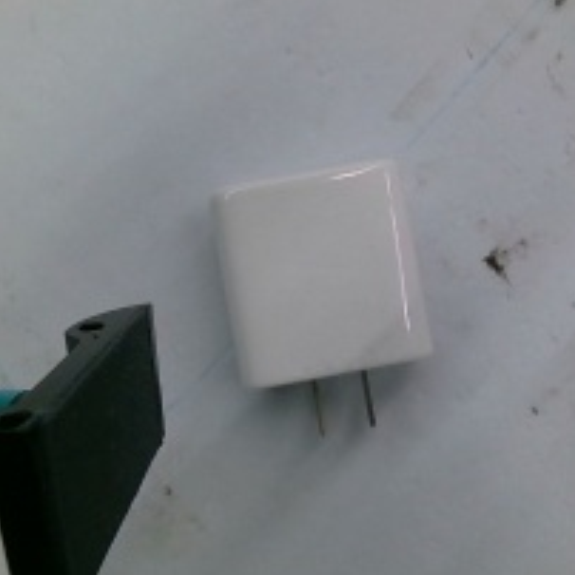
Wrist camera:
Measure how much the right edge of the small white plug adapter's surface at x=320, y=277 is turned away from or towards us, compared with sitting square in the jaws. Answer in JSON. {"direction": "none", "degrees": 0}
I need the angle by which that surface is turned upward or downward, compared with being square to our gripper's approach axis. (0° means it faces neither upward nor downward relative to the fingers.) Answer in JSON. {"direction": "up", "degrees": 20}
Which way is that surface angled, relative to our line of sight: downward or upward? Up
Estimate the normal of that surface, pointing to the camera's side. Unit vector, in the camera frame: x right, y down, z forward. [-0.06, -0.13, -0.99]
